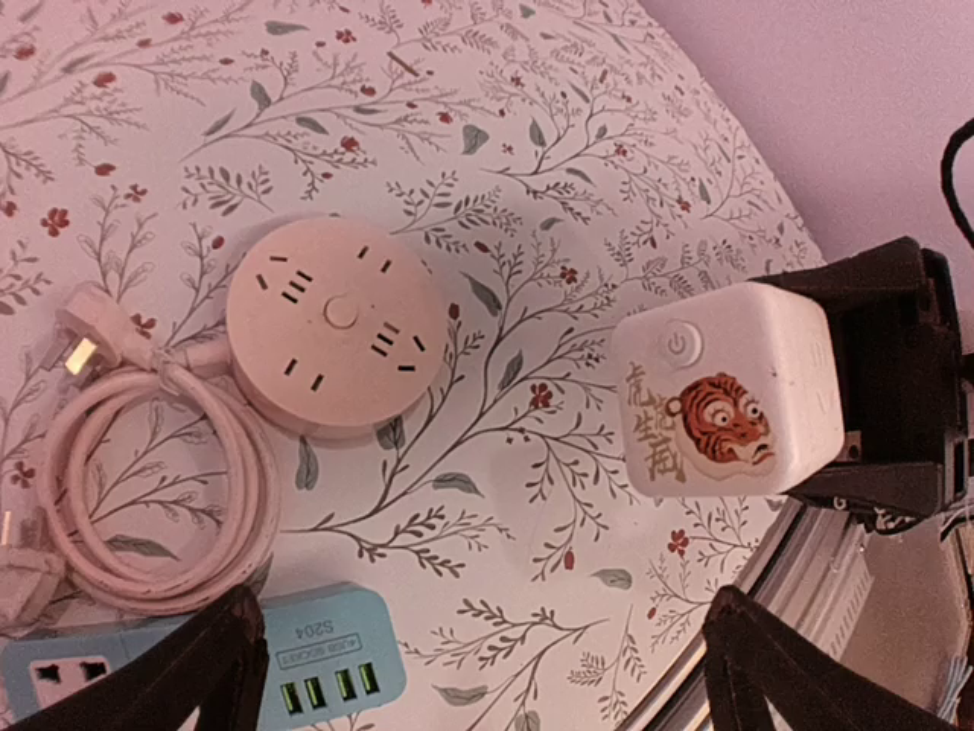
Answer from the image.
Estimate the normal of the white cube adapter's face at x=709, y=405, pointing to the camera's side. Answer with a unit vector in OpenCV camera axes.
(-0.79, 0.02, -0.61)
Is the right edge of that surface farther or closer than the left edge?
closer
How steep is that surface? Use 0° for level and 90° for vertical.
81°
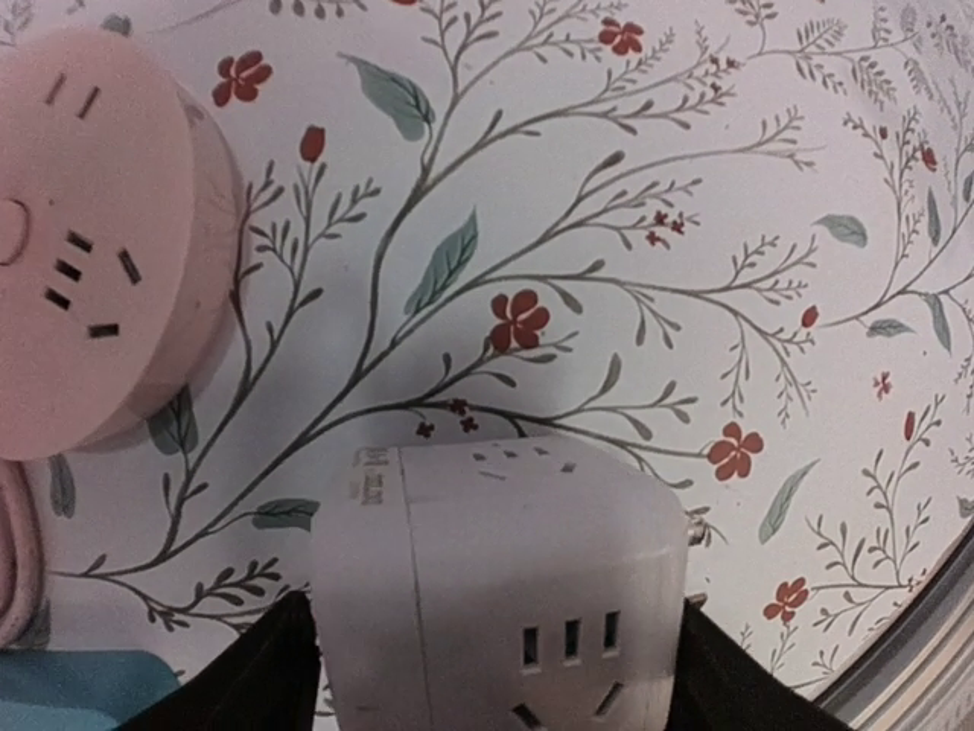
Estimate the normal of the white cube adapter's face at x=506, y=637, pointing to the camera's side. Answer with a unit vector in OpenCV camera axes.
(0.15, 0.03, -0.99)
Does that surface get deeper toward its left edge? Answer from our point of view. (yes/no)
no
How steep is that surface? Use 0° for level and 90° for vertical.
2°
